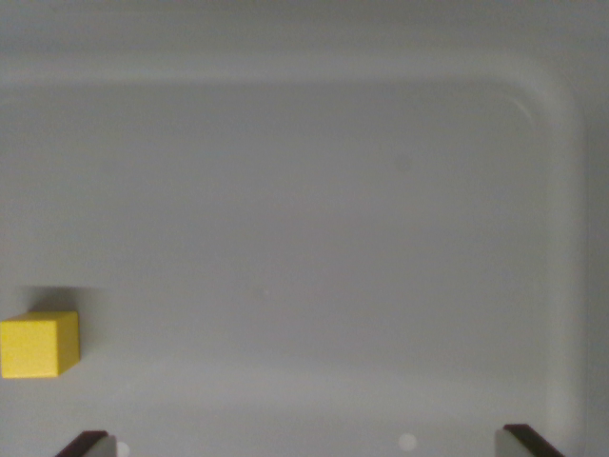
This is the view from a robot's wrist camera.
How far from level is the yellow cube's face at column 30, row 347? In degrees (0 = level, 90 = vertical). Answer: 3°
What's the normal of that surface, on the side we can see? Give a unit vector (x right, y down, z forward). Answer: (0.07, 0.02, -1.00)
